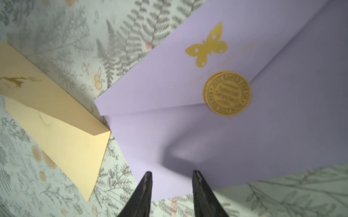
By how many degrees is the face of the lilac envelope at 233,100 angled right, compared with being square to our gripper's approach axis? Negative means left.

-22

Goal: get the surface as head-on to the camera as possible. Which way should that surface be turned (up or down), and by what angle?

turn it 7° up

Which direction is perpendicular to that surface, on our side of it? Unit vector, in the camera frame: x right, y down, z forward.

x=-0.35, y=0.17, z=-0.92

